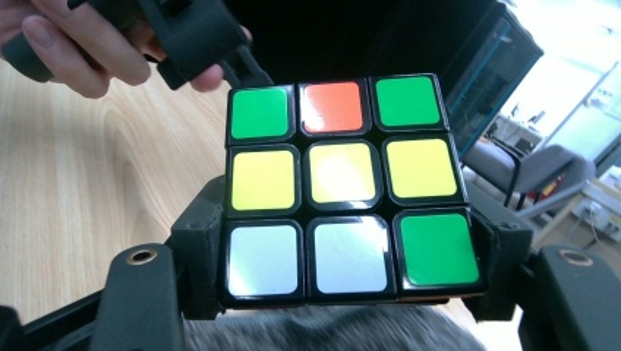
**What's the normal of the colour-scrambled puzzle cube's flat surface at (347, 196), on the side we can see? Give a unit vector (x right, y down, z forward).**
[-0.07, -0.38, -0.92]

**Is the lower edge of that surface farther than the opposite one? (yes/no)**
No.

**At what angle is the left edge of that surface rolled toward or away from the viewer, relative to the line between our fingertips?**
5° away from the viewer.

